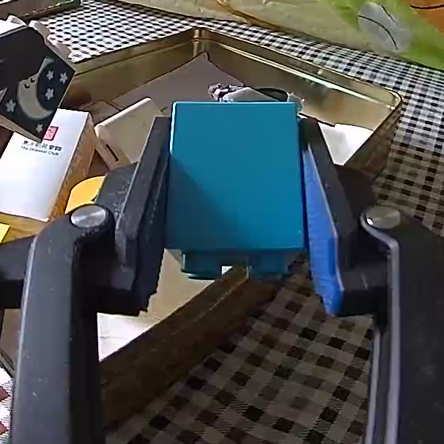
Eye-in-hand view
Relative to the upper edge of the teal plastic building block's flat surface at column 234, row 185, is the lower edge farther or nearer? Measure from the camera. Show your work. Normal (right, down, forward): (-0.09, -0.15, -0.98)
Result: nearer
